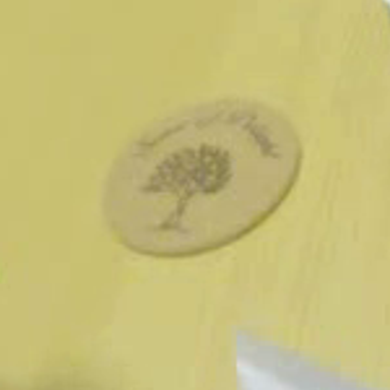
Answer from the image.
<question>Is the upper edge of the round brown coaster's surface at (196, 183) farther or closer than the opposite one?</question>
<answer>farther</answer>
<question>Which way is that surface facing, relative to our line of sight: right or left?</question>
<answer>left</answer>
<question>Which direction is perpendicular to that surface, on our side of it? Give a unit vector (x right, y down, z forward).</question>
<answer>(-0.36, -0.62, -0.69)</answer>
